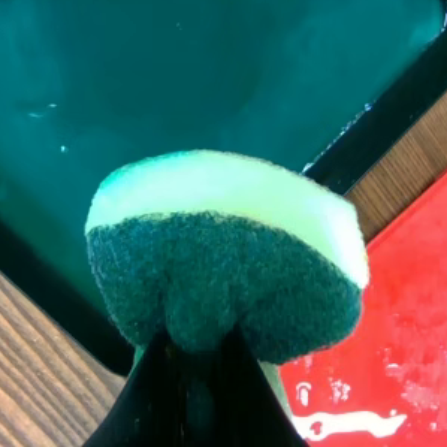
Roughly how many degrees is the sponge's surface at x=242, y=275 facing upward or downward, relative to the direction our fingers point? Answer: downward by 10 degrees
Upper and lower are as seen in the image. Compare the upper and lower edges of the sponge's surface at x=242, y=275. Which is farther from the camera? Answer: the lower edge
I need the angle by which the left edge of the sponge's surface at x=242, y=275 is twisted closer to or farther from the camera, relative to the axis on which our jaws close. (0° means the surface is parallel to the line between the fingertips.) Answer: farther from the camera by 1 degree
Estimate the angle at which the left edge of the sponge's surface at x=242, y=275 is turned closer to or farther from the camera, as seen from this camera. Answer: closer to the camera by 4 degrees
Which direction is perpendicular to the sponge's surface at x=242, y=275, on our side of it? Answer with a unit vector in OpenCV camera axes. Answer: (0.02, 0.66, -0.75)
